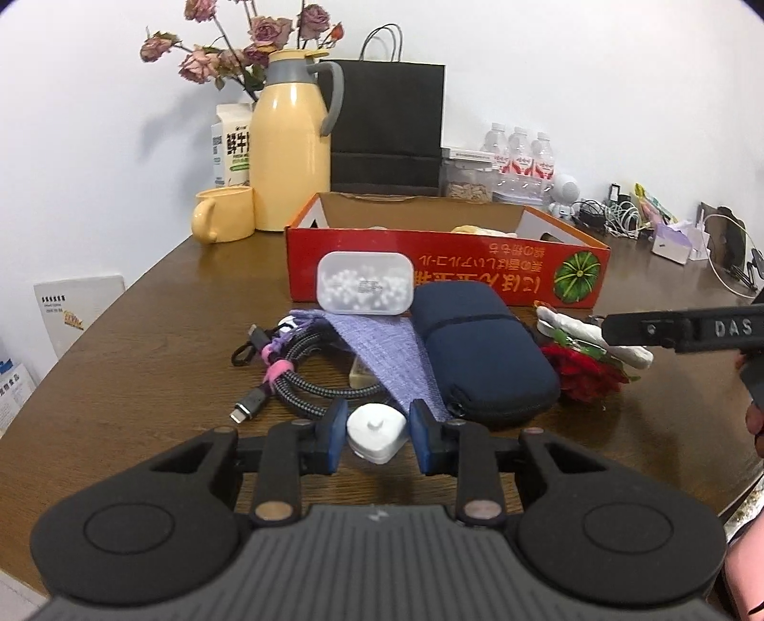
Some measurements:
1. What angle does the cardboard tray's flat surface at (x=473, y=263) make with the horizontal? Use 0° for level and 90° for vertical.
87°.
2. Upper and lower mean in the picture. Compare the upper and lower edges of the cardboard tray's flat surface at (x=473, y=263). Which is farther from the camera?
The lower edge.
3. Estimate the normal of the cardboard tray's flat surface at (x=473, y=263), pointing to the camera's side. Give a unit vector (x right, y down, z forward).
x=0.04, y=0.49, z=-0.87
